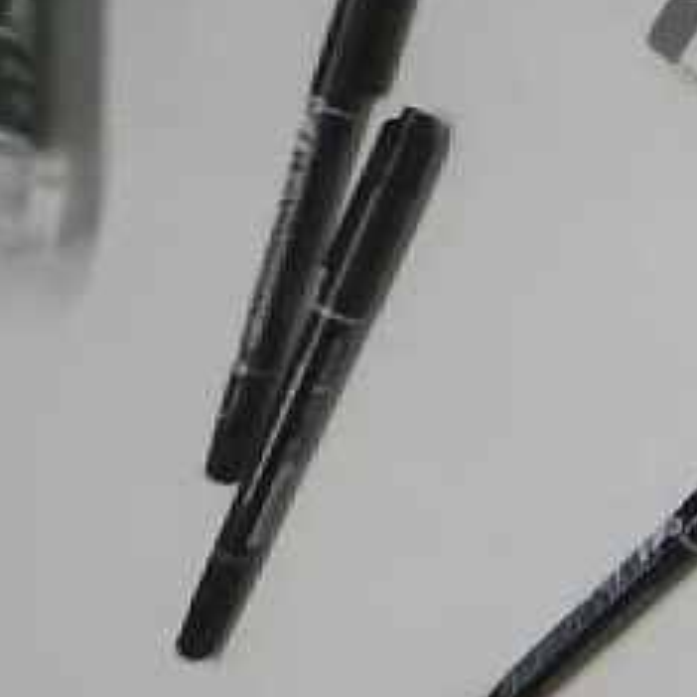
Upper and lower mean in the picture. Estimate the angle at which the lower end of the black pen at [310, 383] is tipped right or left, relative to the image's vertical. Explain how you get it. Ends: lower [194, 659]; upper [423, 113]
Result: 23° left.
